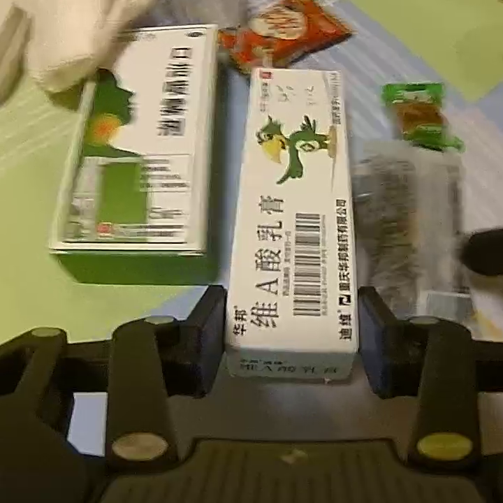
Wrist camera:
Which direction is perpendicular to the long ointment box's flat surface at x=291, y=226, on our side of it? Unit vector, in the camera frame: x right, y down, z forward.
(-0.06, -0.45, -0.89)

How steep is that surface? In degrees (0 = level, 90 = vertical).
5 degrees.

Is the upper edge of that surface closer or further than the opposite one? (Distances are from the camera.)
Further.

